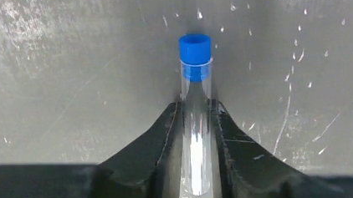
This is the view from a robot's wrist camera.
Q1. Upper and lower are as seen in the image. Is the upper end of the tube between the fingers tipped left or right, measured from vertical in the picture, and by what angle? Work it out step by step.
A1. Ends: upper column 196, row 34; lower column 195, row 195
Result: 0°

